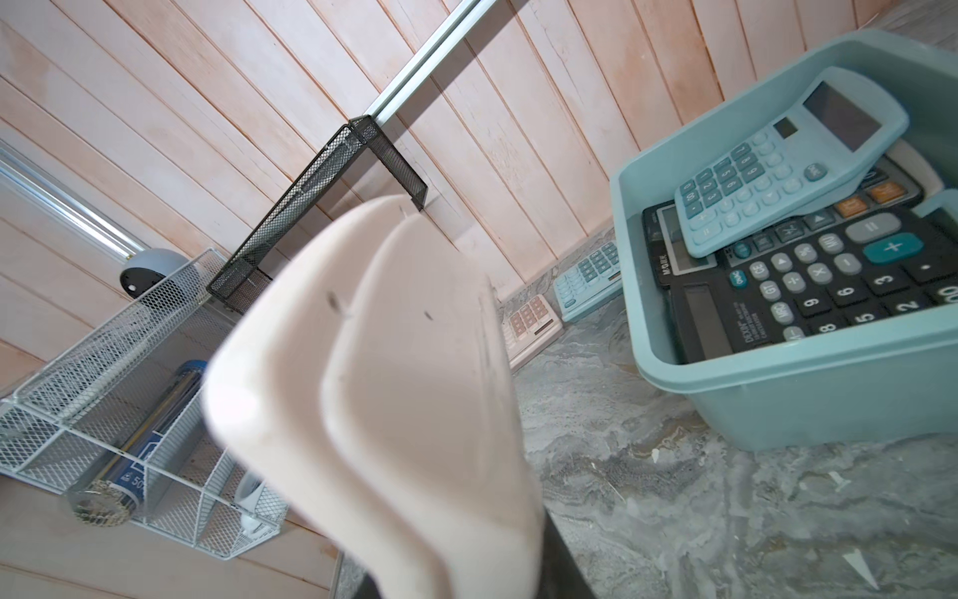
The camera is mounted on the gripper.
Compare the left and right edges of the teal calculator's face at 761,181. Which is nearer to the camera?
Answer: the right edge
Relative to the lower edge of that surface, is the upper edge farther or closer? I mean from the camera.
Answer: farther
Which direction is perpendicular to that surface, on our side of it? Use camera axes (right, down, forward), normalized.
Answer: x=-0.74, y=-0.57, z=-0.36
